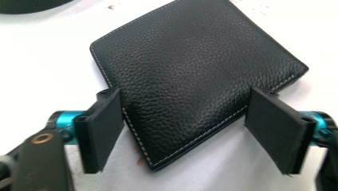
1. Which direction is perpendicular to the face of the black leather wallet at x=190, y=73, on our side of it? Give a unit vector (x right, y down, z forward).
[-0.07, -0.43, -0.90]
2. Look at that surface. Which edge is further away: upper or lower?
the upper edge
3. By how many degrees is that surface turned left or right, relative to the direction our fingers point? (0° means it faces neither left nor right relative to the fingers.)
left by 5 degrees
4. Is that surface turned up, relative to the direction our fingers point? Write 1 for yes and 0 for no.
1
